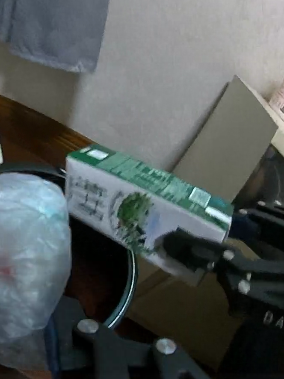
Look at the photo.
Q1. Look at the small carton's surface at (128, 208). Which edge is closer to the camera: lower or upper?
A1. The upper edge

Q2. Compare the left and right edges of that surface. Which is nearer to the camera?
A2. The right edge

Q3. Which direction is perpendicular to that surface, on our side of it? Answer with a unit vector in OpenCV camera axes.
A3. [-0.34, 0.20, -0.92]

